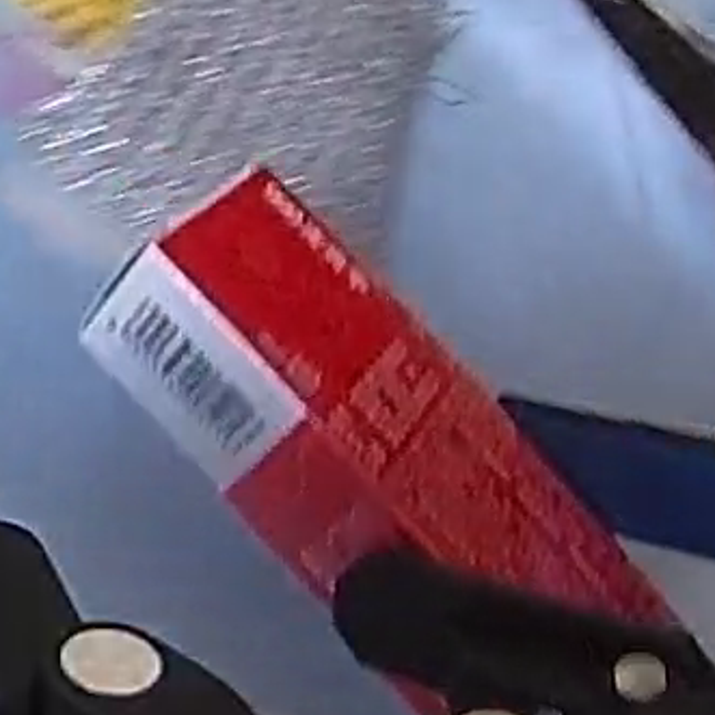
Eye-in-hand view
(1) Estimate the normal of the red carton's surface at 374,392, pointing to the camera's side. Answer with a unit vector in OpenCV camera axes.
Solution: [0.57, -0.54, -0.63]
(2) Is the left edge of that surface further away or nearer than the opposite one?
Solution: nearer
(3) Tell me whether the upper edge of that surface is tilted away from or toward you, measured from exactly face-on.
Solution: away
